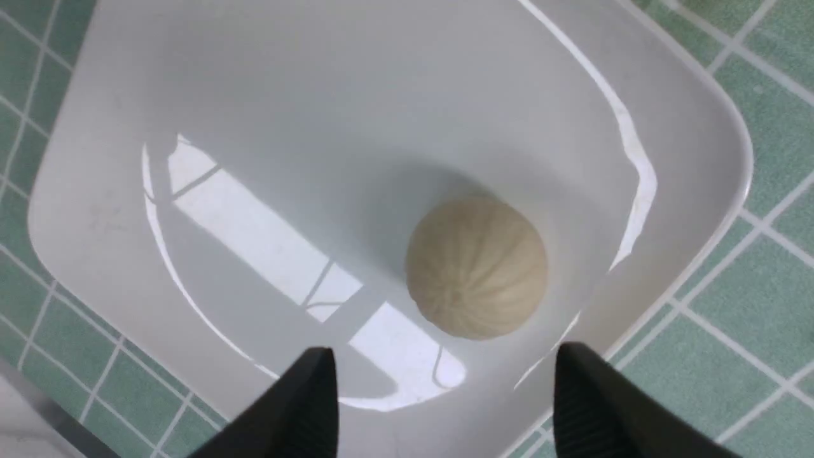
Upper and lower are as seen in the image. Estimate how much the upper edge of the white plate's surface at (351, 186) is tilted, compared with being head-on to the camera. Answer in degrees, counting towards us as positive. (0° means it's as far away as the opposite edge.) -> 11
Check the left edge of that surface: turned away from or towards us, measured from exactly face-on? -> Away from us
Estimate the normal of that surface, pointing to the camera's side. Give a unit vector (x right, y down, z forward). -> [-0.35, 0.24, -0.90]
